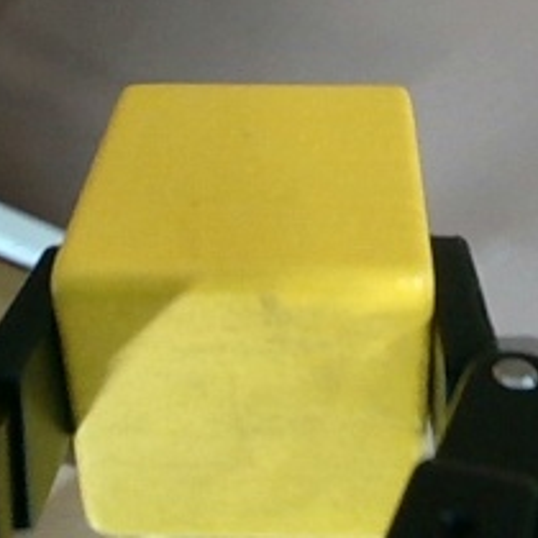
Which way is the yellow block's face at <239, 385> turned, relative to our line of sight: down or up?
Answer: down
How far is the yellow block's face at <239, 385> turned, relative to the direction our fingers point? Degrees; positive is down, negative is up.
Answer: 12
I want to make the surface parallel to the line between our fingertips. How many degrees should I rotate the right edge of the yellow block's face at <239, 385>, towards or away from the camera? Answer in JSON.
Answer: {"turn": "away", "degrees": 3}
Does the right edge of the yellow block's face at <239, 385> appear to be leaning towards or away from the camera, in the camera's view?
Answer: towards
